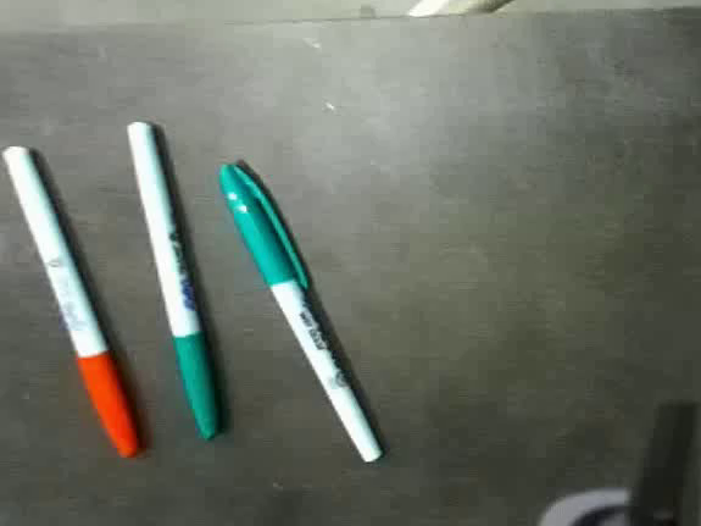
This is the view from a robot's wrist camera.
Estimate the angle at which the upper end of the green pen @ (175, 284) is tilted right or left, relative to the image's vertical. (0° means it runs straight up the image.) 13 deg left
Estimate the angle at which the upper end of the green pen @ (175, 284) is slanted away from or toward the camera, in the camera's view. 11 deg toward
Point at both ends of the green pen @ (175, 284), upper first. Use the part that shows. (137, 122) and (212, 438)
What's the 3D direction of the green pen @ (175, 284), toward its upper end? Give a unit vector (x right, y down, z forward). x=-0.14, y=-0.97, z=-0.18
